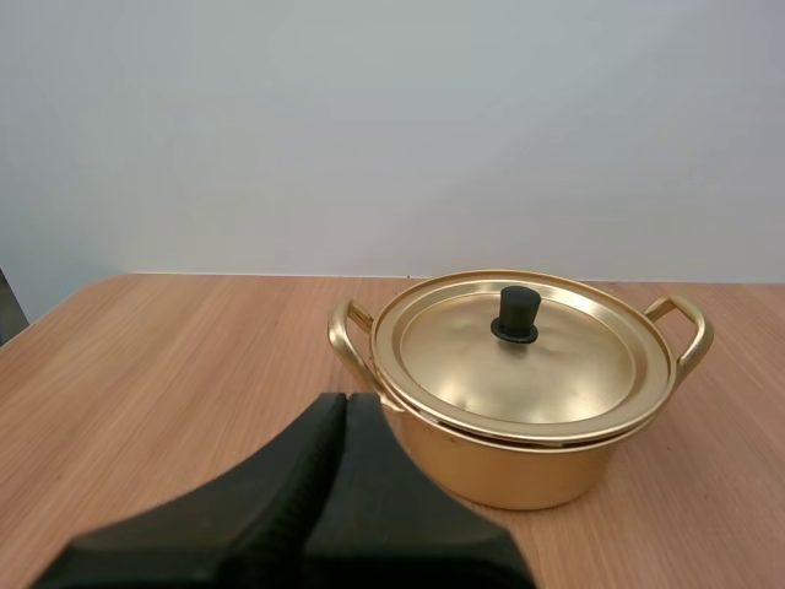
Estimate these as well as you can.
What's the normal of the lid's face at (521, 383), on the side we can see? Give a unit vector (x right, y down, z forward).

x=0.00, y=-0.87, z=-0.49

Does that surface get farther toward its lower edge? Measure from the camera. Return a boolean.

false

